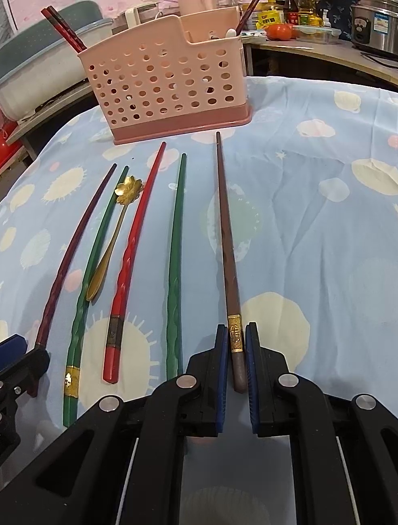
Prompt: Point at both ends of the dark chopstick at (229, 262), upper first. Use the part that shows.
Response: (218, 131) and (241, 393)

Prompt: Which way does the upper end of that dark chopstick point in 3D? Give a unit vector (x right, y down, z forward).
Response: [-0.01, -0.82, 0.58]

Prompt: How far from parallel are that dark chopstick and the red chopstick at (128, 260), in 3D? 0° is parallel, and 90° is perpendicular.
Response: 3 degrees

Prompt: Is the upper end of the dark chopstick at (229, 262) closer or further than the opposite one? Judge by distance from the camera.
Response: further

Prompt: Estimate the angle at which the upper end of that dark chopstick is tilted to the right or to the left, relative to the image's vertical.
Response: left by 5 degrees

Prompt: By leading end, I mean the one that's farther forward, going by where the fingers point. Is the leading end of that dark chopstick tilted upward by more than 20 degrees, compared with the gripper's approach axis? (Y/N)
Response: Y

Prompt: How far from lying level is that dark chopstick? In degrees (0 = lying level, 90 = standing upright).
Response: 1 degree

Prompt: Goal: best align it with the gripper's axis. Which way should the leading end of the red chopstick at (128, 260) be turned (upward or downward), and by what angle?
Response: turn it down by 43 degrees

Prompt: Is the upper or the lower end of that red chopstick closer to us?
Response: lower

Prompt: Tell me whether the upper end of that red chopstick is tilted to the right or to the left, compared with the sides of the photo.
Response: right

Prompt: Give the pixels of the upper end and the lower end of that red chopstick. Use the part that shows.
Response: (164, 142) and (109, 383)

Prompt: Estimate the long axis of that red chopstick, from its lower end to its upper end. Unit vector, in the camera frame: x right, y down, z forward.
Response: [0.04, -0.83, 0.56]

